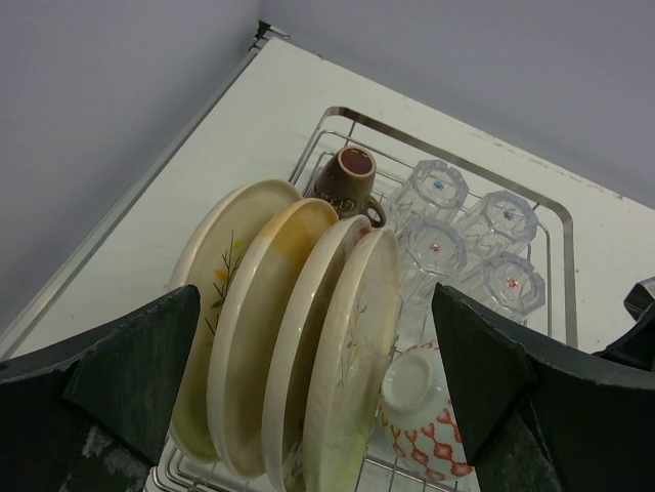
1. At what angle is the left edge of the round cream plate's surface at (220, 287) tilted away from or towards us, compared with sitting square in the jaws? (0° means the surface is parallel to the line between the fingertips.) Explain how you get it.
Normal (right, down, forward): x=0.92, y=0.05, z=-0.39
Line between the fingertips: x=1.00, y=0.00, z=0.00
Result: towards by 67 deg
